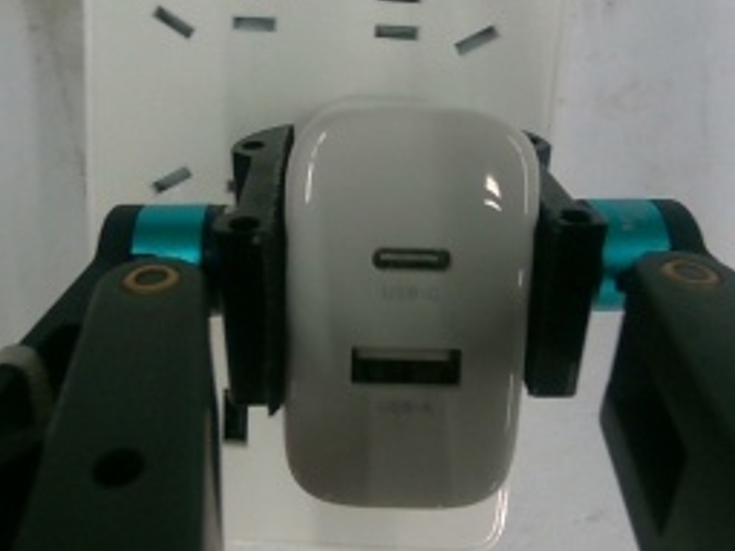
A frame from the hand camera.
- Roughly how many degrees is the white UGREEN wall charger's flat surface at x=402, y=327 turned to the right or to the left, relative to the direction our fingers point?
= to the left by 2°
